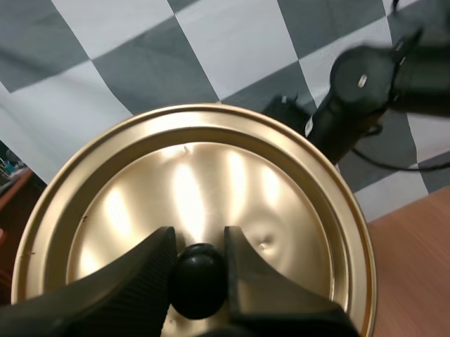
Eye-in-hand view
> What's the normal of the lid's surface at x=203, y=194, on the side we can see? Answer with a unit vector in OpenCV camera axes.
x=0.01, y=-0.18, z=-0.98
